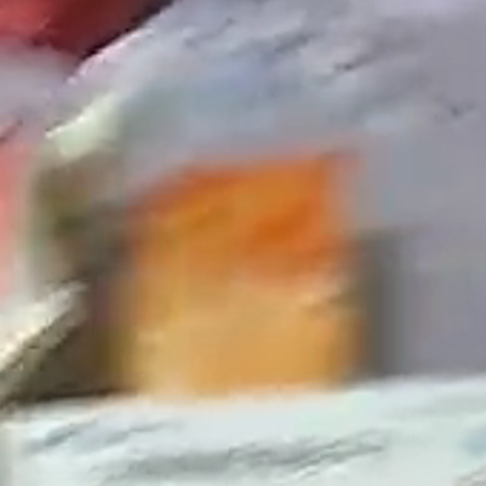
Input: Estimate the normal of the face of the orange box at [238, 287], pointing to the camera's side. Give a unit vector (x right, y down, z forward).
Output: [-0.03, -0.82, -0.57]
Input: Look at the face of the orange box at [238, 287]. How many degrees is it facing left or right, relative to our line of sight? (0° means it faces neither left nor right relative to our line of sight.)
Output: Left by 3°
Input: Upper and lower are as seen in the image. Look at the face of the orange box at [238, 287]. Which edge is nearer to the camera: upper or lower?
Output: The lower edge
